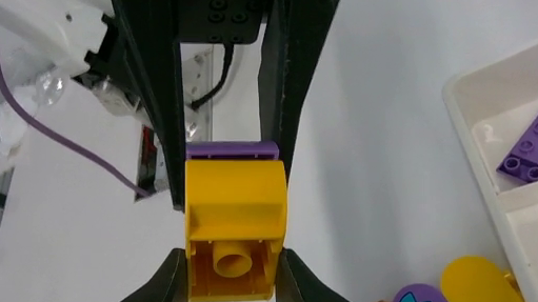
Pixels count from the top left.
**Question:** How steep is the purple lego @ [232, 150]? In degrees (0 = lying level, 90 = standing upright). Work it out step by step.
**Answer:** Ends: left [186, 150]; right [278, 150]
Axis, right to left (right, down, forward): (-0.97, 0.00, -0.26)
Up: (-0.52, -0.43, -0.74)
Result: 44°

